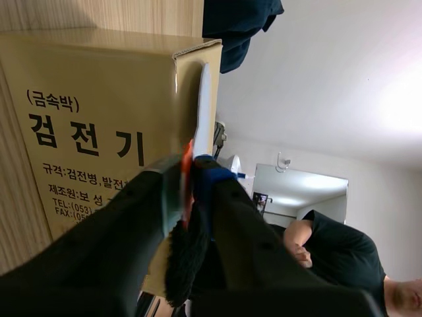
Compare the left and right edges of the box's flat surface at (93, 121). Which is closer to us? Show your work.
Normal (right, down, forward): (-0.25, 0.45, -0.85)
Result: right
